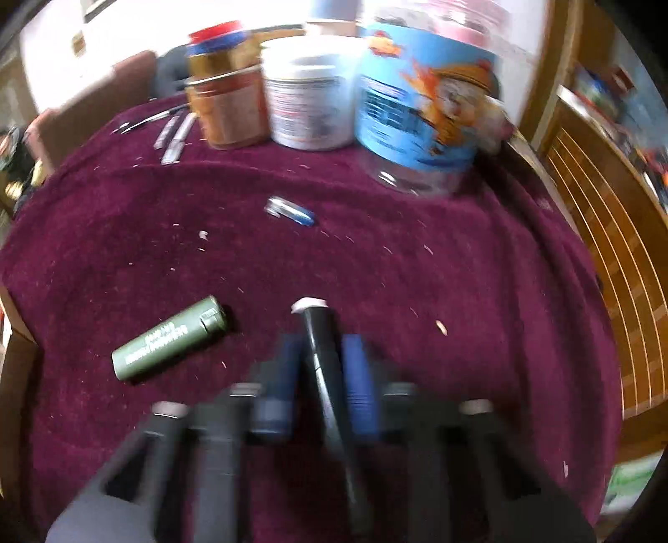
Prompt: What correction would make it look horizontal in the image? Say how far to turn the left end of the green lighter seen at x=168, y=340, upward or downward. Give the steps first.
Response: Ends: left x=113, y=371; right x=224, y=309
Result: Turn it up by 29 degrees.

